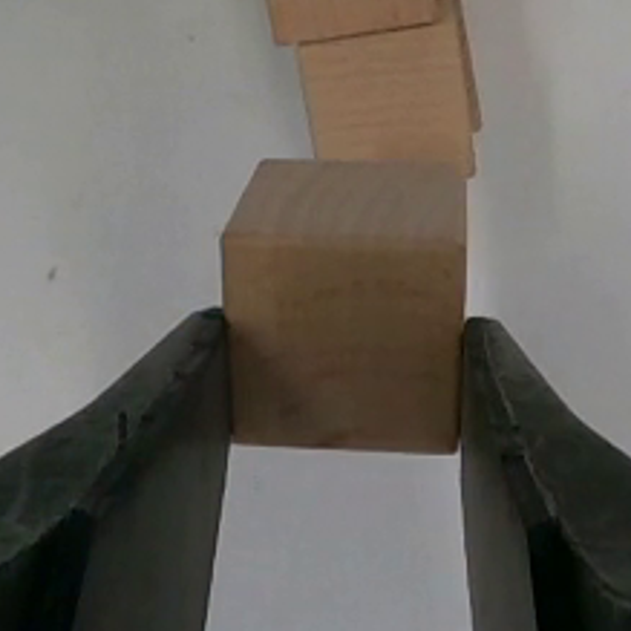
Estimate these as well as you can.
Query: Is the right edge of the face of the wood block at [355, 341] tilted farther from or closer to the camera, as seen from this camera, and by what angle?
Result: 0 degrees
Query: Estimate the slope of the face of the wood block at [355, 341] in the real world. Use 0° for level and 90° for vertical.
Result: 2 degrees
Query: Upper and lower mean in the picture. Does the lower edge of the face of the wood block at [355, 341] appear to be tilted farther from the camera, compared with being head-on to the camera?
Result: yes
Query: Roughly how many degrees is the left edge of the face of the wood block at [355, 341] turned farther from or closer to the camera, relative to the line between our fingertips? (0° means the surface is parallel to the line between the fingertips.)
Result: 2 degrees closer to the camera
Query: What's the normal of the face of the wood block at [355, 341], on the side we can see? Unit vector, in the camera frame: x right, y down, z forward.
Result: x=-0.03, y=0.41, z=-0.91
